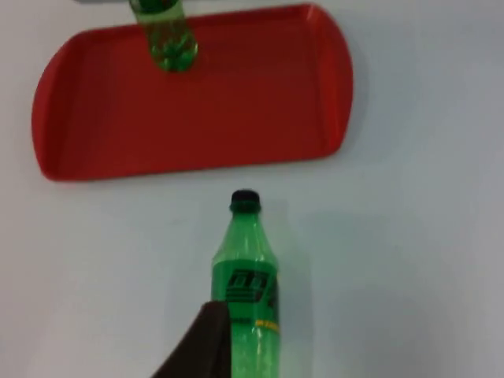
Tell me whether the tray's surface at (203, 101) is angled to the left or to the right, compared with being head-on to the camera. left
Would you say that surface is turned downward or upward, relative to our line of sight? up
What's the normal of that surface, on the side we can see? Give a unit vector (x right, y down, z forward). x=-0.13, y=-0.54, z=-0.83
